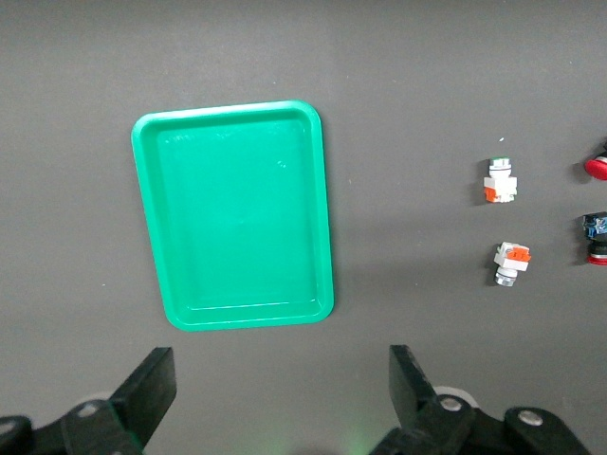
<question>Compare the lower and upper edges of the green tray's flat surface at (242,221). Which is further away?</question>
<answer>Lower</answer>
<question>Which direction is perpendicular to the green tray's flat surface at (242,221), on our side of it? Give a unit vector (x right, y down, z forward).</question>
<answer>(-0.01, 0.24, -0.97)</answer>
